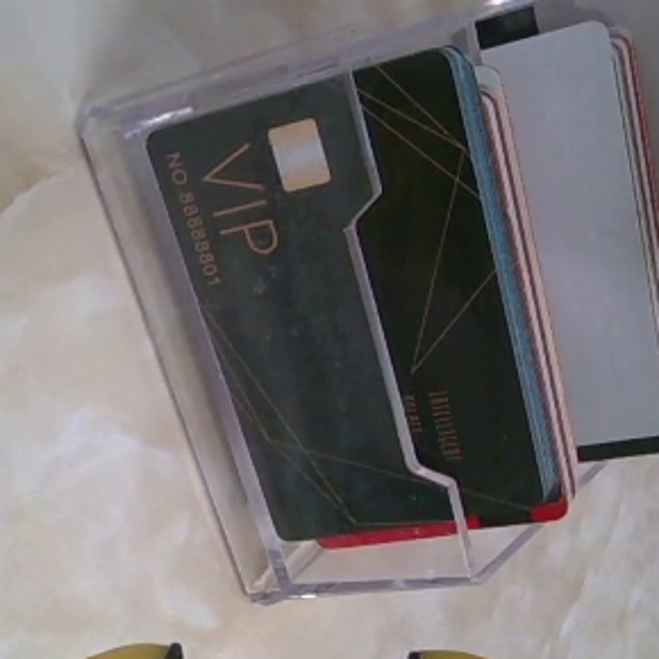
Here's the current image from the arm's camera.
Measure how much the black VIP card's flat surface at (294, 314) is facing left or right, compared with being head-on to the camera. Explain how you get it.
Normal (right, down, forward): (-0.23, 0.36, -0.90)
Result: left by 16 degrees
